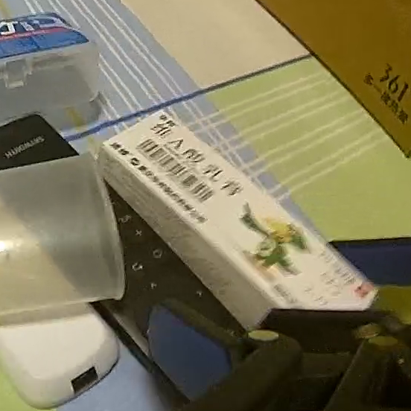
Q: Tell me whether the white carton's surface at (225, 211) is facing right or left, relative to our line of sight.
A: Right.
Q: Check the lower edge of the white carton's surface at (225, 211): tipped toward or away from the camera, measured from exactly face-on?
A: Toward.
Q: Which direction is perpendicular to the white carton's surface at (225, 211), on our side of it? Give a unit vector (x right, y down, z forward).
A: (0.26, -0.59, -0.76)
